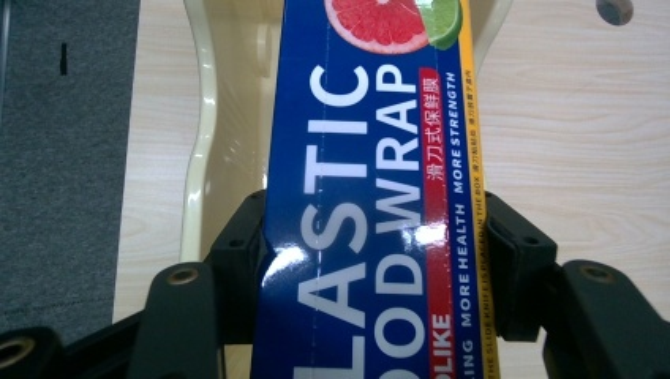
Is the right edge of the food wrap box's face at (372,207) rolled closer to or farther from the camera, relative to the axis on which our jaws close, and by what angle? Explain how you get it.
Normal (right, down, forward): (0.03, -0.27, -0.96)
Line between the fingertips: (1.00, 0.00, 0.00)
Result: 2 degrees farther
